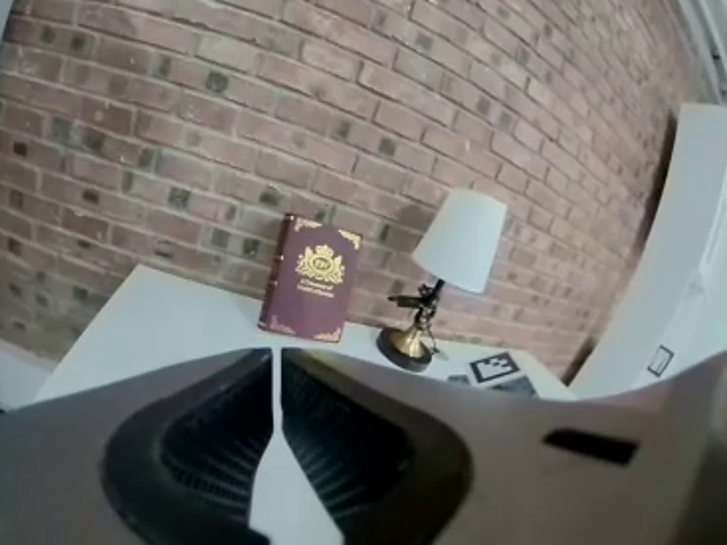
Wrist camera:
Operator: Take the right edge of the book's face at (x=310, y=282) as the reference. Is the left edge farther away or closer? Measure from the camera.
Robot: closer
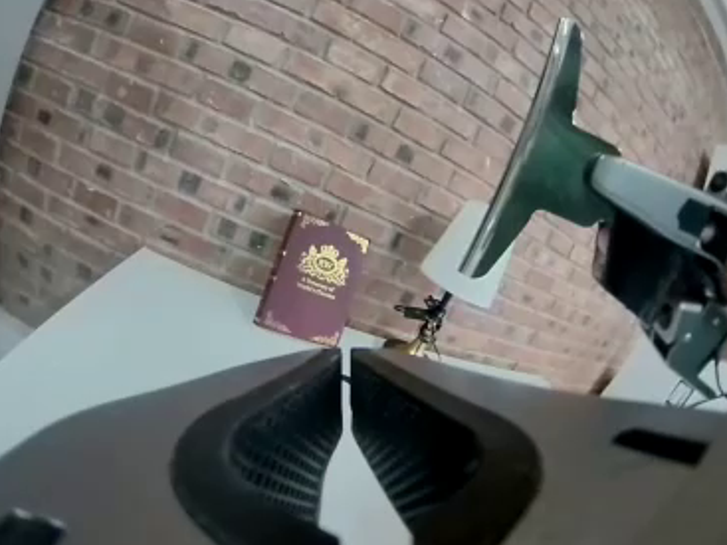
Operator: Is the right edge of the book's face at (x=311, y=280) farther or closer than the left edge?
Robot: farther
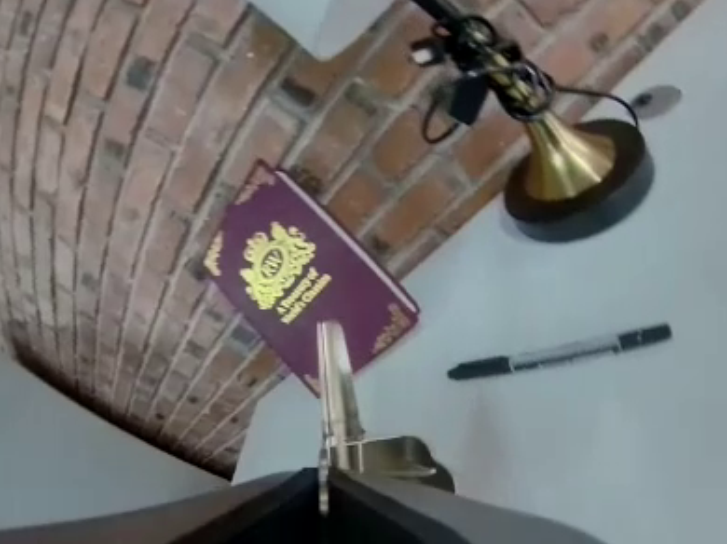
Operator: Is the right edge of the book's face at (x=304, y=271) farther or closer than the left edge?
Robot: closer
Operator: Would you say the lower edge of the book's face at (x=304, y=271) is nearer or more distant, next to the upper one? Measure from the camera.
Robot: more distant
